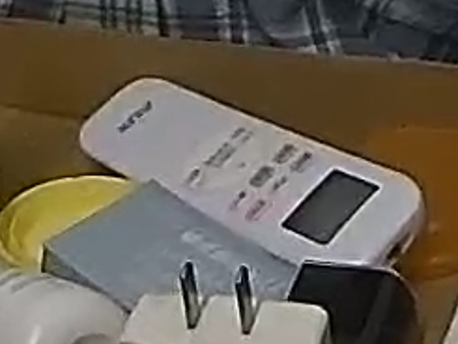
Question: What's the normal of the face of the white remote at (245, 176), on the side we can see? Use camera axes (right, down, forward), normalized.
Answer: [-0.41, -0.69, -0.60]

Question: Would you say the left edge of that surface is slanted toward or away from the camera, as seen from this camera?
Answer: Away from the camera.

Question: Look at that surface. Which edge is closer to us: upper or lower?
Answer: The lower edge.

